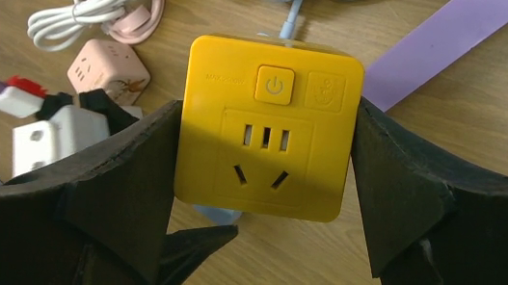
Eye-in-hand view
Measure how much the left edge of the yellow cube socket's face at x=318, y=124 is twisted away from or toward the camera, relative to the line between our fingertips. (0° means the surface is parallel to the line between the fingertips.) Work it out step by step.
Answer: Normal (right, down, forward): [-0.07, 0.25, -0.96]
Line between the fingertips: [1.00, 0.00, -0.08]
Result: 0 degrees.
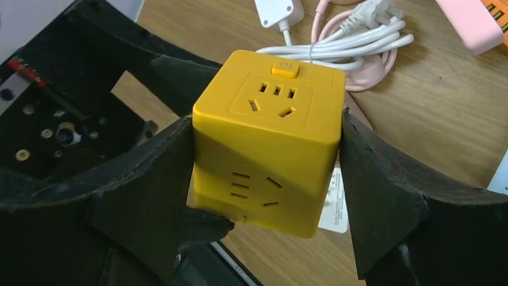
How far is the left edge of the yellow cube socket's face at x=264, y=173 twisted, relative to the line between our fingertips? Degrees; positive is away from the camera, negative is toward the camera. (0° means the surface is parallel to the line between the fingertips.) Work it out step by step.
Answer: Normal (right, down, forward): [-0.24, 0.62, -0.75]
Line between the fingertips: [1.00, 0.00, -0.08]
Result: 10
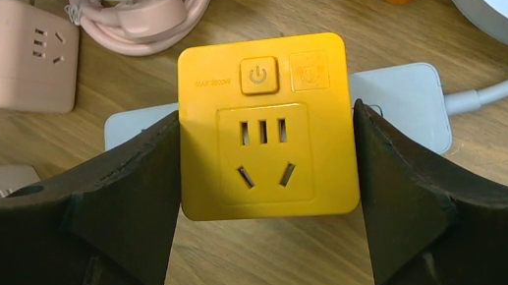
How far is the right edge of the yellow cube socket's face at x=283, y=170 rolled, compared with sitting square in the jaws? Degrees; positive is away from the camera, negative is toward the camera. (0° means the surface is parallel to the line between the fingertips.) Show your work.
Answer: Normal (right, down, forward): [-0.21, 0.05, -0.98]
Line between the fingertips: [1.00, 0.00, -0.09]
Result: -7
